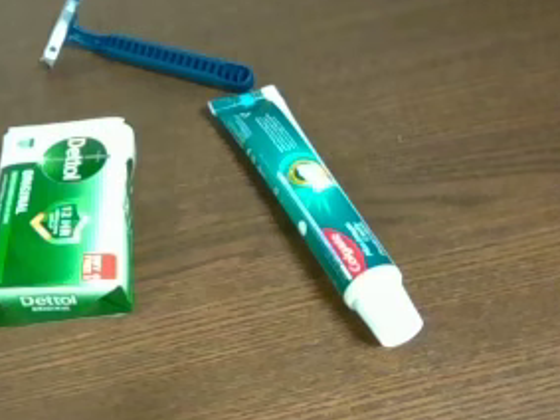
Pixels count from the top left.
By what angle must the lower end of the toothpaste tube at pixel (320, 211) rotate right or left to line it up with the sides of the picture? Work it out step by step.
Ends: lower (407, 339); upper (235, 85)
Result: Turn it 34° left.
